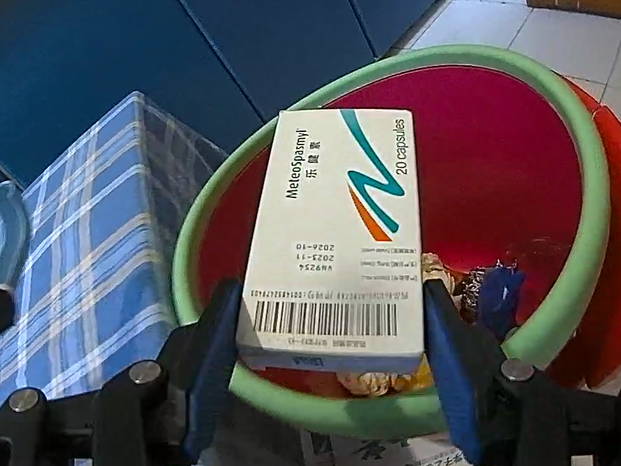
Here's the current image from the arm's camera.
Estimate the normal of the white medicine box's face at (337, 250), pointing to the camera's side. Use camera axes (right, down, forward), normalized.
(-0.12, -0.51, -0.85)
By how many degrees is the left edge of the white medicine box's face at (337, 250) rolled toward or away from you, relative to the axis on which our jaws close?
5° away
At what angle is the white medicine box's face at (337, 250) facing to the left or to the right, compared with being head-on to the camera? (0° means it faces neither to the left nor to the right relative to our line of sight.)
4° left
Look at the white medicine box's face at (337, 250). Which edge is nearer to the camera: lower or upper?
lower
